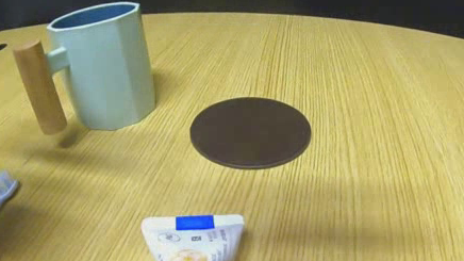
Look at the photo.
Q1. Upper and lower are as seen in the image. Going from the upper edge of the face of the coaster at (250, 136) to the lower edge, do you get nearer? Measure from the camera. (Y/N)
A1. Y

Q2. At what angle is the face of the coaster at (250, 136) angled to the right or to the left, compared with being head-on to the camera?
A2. 0 degrees.

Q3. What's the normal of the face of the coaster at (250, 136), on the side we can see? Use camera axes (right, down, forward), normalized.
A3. x=-0.04, y=-0.77, z=-0.64

